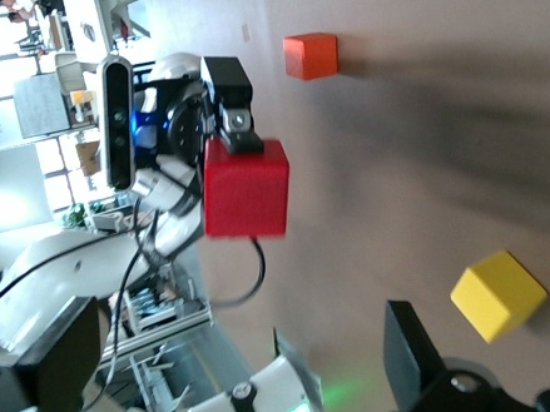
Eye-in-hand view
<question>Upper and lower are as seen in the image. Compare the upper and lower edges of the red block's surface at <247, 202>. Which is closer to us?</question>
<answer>the upper edge</answer>
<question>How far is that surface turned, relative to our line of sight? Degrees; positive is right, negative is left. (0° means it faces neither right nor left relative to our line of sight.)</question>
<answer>3</answer>
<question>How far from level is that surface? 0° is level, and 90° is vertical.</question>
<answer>68 degrees</answer>
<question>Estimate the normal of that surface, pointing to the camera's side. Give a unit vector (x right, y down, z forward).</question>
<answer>(0.10, 0.48, -0.87)</answer>
